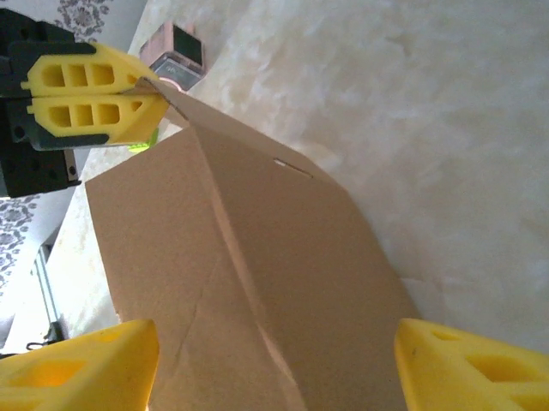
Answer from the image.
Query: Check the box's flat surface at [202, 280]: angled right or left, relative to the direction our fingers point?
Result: Left
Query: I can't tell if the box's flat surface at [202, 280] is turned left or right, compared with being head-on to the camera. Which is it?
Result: Left
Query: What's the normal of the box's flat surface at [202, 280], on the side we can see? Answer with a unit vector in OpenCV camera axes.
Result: (-0.27, -0.25, -0.93)
